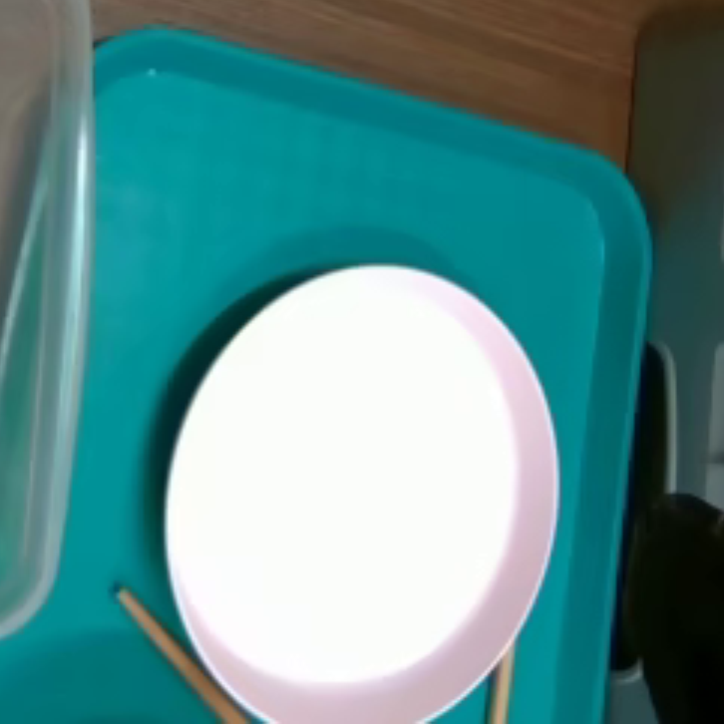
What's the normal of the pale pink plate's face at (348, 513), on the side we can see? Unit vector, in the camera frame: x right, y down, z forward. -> [0.55, 0.10, -0.83]
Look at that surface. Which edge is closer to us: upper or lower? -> the upper edge
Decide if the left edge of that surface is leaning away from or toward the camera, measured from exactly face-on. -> toward the camera
